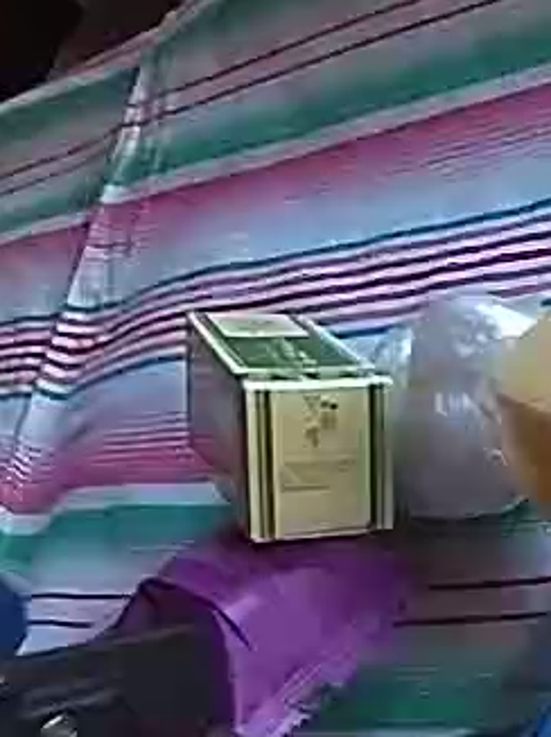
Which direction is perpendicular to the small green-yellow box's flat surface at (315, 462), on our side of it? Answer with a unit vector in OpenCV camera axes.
[0.23, 0.19, -0.95]
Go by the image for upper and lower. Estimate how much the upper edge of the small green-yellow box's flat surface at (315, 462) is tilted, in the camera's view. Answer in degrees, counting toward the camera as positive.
15
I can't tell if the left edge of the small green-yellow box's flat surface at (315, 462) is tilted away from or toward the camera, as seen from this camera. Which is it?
toward the camera
